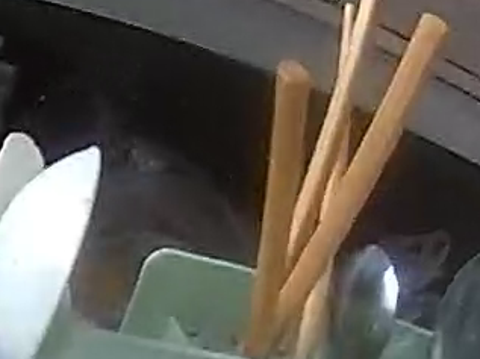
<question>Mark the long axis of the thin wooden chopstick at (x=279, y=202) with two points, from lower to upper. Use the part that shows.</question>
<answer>(x=255, y=343) and (x=295, y=61)</answer>
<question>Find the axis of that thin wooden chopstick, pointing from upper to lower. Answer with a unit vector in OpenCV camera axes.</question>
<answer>(-0.10, 0.72, 0.68)</answer>
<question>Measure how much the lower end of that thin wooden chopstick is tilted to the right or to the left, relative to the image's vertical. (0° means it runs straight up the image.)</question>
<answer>8 deg left</answer>
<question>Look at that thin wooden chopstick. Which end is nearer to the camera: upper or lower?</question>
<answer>upper</answer>
